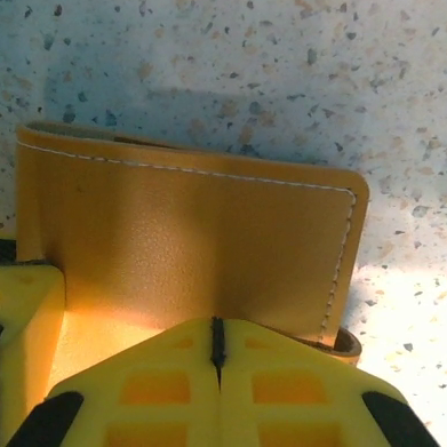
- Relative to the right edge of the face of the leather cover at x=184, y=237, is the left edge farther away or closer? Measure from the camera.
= farther away
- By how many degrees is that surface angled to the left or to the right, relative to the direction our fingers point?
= 5 degrees to the left
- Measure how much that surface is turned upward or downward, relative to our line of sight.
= 25 degrees downward
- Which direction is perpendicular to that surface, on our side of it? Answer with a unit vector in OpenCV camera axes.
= (-0.08, 0.40, -0.91)
